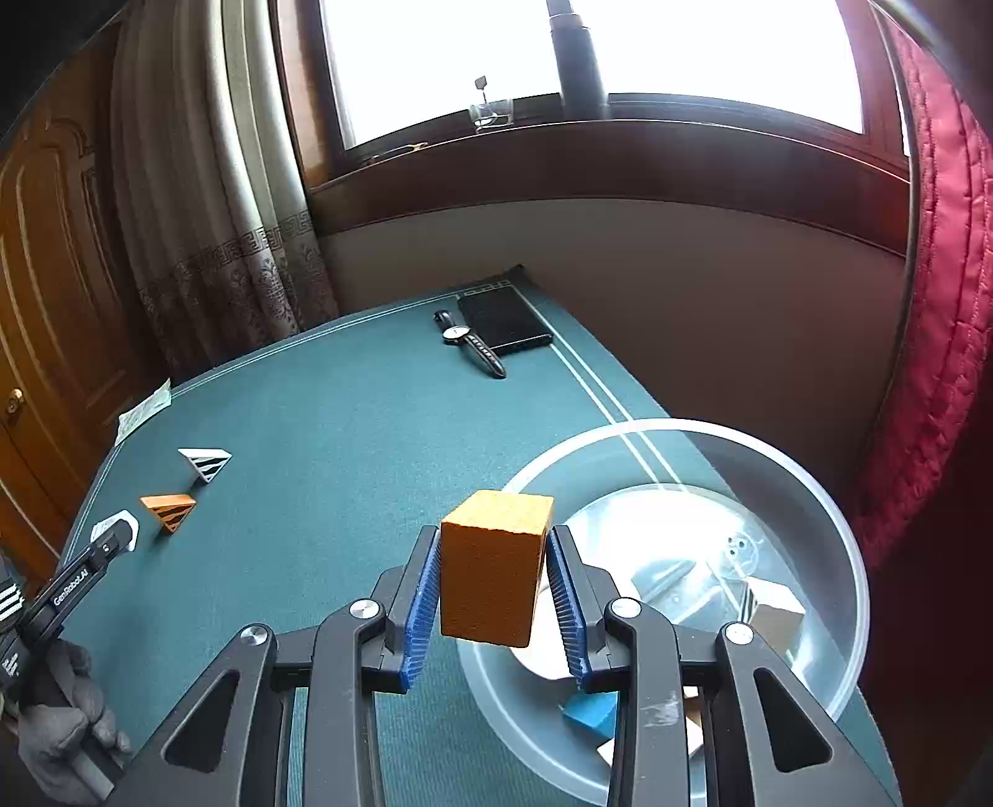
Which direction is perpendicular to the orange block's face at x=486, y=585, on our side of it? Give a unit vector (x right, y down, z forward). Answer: (-0.18, -0.08, -0.98)
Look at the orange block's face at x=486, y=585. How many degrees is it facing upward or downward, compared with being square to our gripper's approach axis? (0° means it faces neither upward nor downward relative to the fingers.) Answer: 15 degrees upward
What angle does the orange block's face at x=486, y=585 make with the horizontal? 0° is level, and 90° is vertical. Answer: 47 degrees
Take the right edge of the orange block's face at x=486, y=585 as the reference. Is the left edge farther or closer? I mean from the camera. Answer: Farther
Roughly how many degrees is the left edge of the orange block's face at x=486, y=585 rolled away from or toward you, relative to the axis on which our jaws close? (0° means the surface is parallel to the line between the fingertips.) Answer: 10 degrees away from me
